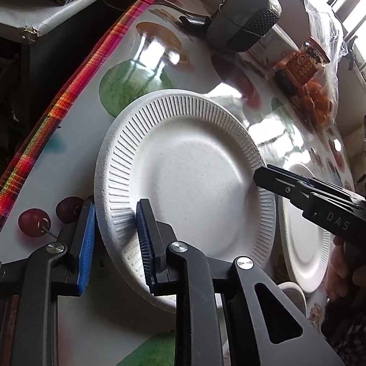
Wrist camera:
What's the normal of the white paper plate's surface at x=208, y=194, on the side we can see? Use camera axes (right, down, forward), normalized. [0.55, -0.27, -0.79]
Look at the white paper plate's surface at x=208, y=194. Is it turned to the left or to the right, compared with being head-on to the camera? to the right
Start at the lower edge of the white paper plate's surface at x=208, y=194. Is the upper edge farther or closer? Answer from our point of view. farther
